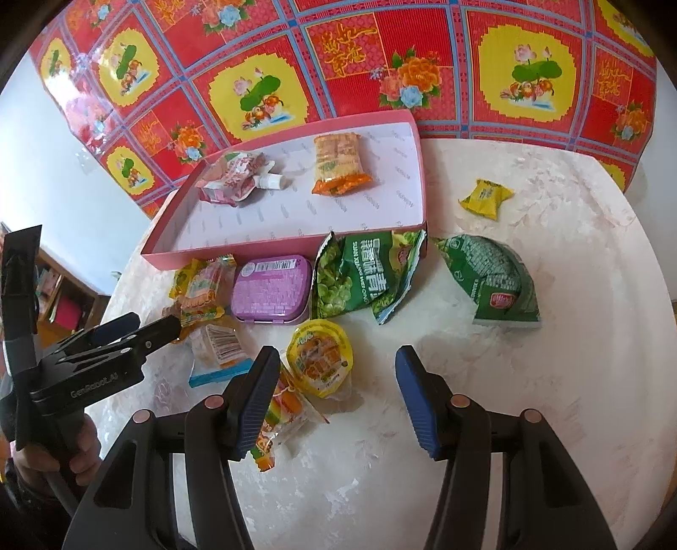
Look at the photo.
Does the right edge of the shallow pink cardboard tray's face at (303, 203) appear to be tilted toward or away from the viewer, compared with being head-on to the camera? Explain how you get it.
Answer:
Normal (right, down, forward): x=-0.26, y=-0.51, z=-0.82
Result: Toward
